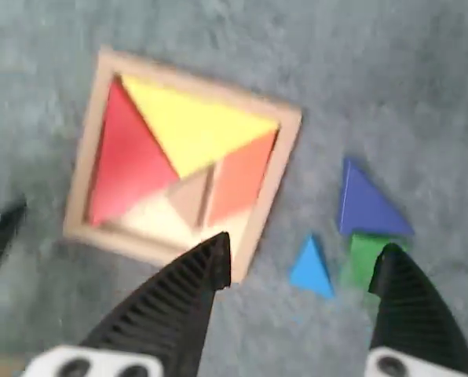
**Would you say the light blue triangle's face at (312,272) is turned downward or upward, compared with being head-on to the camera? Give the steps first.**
Normal (right, down, forward): [-0.18, 0.26, -0.95]
Result: Down

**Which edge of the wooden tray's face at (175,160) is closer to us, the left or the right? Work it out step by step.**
Normal (right, down, forward): [-0.15, 0.24, -0.96]
Result: Right

